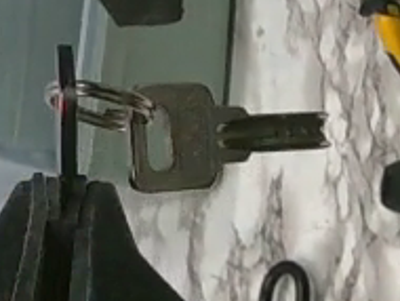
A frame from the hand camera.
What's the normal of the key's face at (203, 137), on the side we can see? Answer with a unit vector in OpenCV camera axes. (0.39, -0.06, -0.92)
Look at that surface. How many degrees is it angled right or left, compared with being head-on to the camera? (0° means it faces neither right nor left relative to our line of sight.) 23 deg right
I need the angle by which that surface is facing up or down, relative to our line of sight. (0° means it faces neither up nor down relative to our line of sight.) 5 deg up
